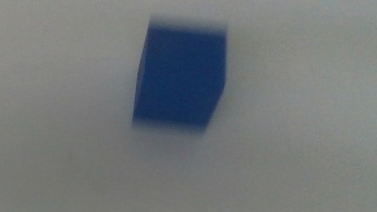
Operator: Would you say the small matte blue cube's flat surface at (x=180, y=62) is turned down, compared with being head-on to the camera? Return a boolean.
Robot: False
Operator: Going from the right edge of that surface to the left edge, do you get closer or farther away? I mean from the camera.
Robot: Closer.
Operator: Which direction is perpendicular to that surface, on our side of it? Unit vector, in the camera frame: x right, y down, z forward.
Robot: [0.21, -0.62, -0.76]
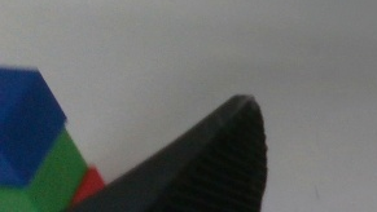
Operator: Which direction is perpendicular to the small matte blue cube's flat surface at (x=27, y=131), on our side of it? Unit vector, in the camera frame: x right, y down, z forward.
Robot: [0.91, 0.15, -0.40]
